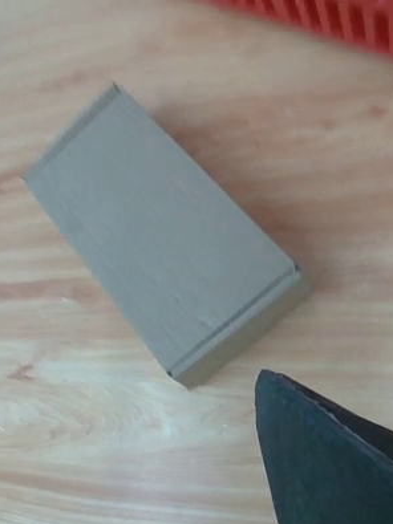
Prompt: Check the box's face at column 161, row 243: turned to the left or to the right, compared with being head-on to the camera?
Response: Left

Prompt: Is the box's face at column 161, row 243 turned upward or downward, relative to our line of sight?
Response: Up

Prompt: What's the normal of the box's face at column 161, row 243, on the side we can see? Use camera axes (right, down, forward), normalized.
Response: (-0.27, -0.28, -0.92)

